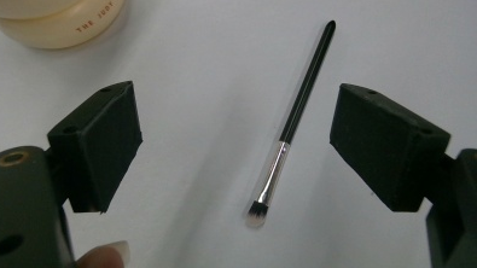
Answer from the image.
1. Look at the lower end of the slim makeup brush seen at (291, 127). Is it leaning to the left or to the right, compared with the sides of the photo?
left
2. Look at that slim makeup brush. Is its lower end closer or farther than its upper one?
closer
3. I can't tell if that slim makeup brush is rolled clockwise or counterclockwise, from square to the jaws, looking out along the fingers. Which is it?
CW
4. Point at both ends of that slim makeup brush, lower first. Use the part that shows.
(252, 226) and (332, 20)
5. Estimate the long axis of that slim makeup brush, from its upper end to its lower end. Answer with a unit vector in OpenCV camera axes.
x=-0.39, y=0.89, z=-0.25
